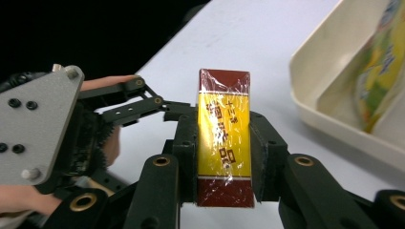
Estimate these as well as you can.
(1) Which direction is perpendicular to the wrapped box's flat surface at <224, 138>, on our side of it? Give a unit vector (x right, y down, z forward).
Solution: (0.01, -0.26, -0.97)
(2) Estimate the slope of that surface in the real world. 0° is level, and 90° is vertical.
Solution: 31 degrees
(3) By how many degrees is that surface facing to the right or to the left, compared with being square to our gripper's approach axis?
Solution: 0 degrees
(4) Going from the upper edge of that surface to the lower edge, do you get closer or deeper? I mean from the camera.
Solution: closer
